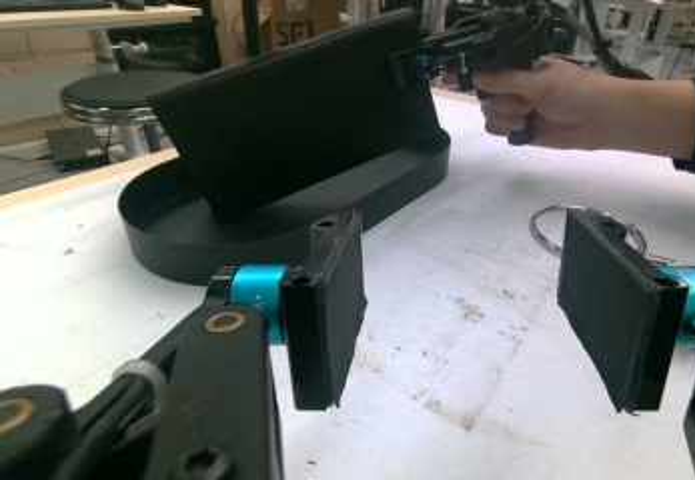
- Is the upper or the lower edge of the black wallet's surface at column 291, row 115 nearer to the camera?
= Upper.
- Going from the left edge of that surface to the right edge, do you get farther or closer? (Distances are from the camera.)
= Farther.
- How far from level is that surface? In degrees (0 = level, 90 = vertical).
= 86°.
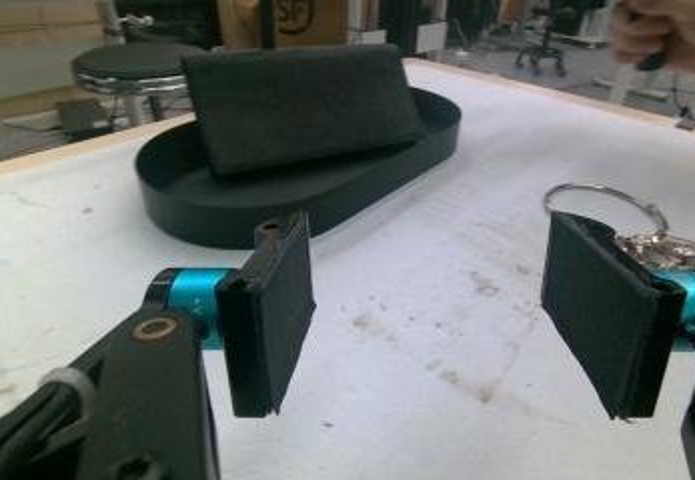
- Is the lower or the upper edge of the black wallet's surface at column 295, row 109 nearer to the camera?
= Lower.
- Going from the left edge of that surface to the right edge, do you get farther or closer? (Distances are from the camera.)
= Farther.
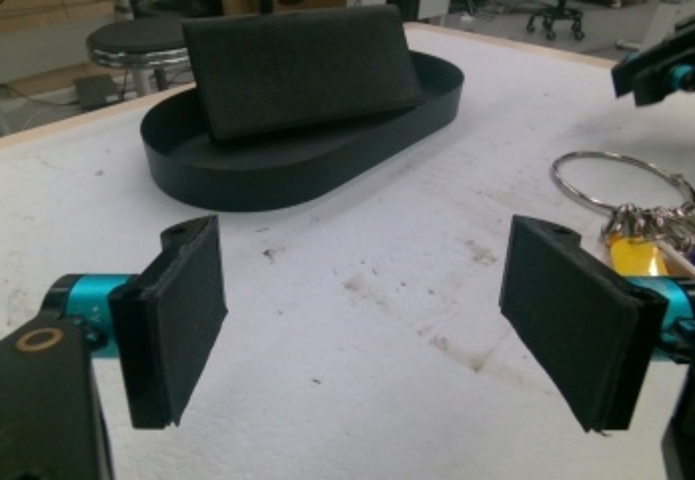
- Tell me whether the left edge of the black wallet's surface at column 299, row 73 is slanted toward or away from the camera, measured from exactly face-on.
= Toward.
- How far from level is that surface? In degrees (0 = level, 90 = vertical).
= 51°.
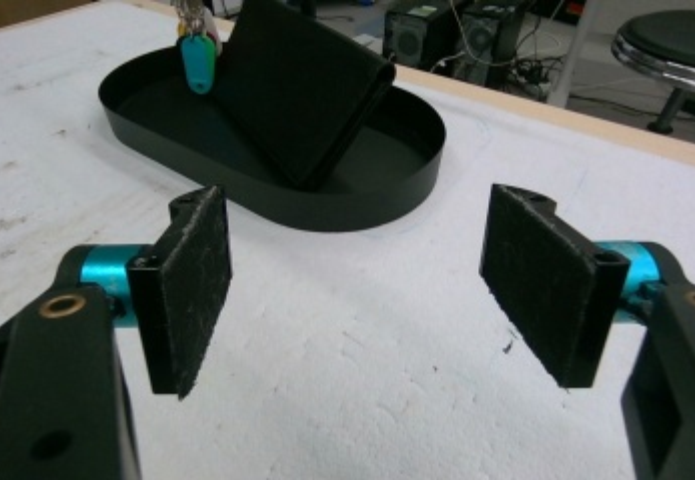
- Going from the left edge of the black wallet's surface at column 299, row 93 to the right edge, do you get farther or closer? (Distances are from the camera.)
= Closer.
